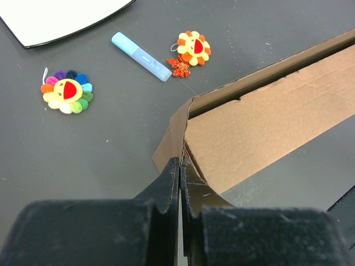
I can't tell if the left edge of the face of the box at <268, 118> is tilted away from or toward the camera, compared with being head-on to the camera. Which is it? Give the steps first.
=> Normal (right, down, forward): x=0.14, y=-0.33, z=-0.93
Result: Toward the camera
